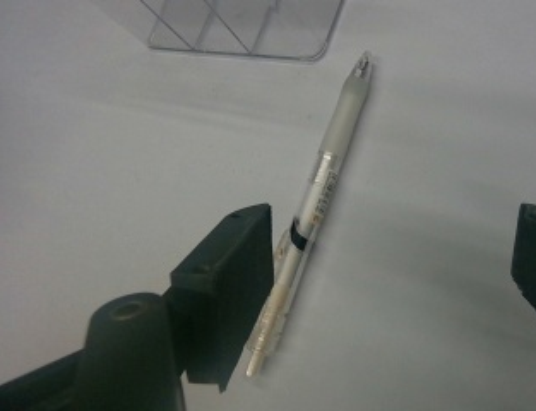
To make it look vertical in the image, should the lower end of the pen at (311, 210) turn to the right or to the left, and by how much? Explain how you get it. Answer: Ends: lower (251, 376); upper (368, 52)
Result: Turn it 20° to the right.
